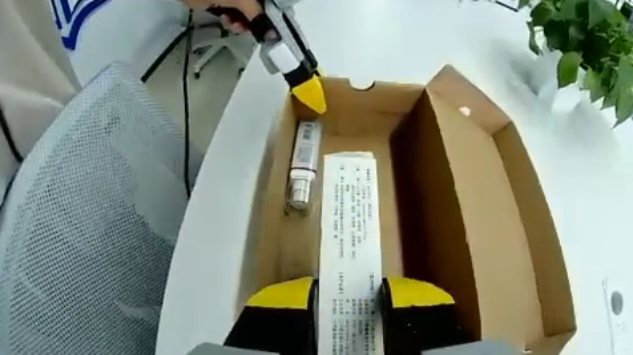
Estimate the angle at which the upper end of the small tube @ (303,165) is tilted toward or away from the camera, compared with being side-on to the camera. away by 32 deg
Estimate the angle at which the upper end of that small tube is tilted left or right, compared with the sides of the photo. right by 9 deg
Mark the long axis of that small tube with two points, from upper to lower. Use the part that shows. (311,120) and (297,209)
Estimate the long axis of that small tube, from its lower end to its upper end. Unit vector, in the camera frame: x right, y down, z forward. x=0.11, y=-0.86, z=0.49
